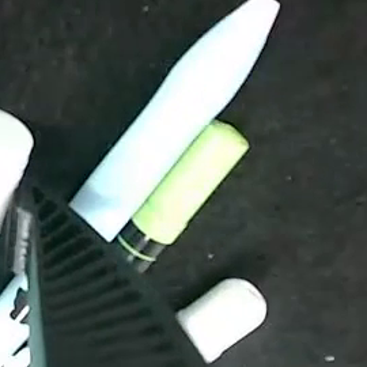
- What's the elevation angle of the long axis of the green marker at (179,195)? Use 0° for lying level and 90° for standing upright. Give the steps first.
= Ends: upper (235,129); lower (124,260)
Axis, lower to upper (right, down, forward): (0.60, -0.75, -0.26)
Up: (0.25, 0.56, -0.79)
Result: 4 degrees
